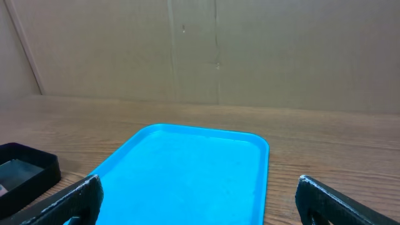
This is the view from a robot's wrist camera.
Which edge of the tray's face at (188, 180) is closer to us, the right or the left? Right.
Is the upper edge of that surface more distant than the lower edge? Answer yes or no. Yes.
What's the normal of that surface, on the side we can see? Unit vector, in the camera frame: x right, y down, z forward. (-0.08, -0.90, -0.43)
